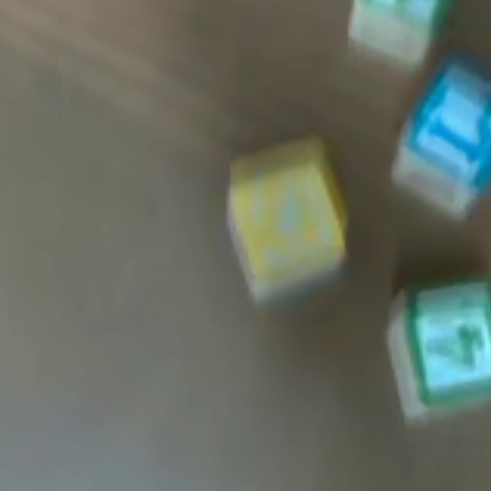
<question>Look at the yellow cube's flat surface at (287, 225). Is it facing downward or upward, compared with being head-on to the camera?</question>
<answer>up</answer>
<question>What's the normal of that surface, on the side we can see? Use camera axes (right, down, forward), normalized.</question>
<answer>[0.01, -0.23, -0.97]</answer>
